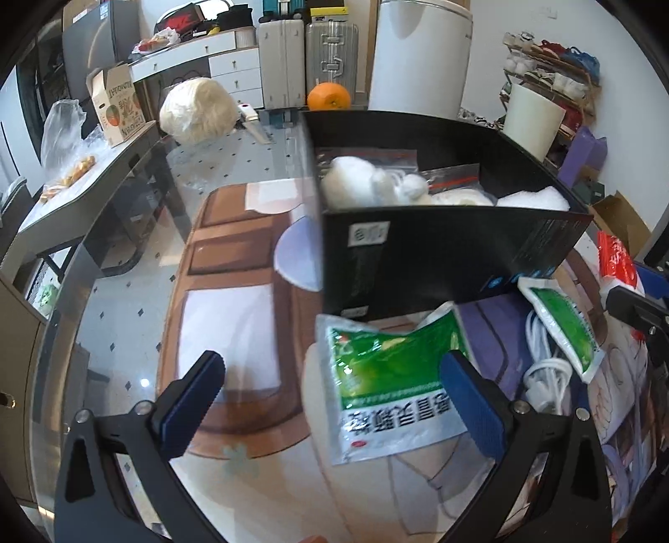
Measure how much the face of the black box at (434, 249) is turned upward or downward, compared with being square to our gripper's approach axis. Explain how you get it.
Normal (right, down, forward): [0.18, 0.77, -0.62]
Fingers: [-0.02, -0.24, 0.97]
Result: down by 37 deg
